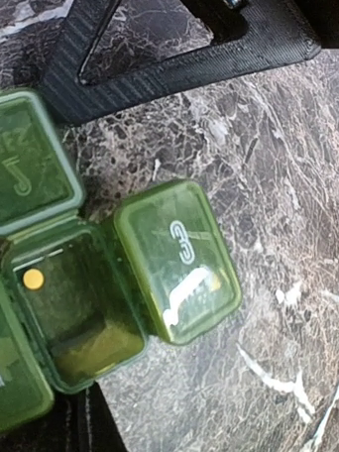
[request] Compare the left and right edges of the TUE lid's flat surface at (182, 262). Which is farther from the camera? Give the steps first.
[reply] Normal (right, down, forward): x=0.46, y=-0.17, z=-0.87
Result: right
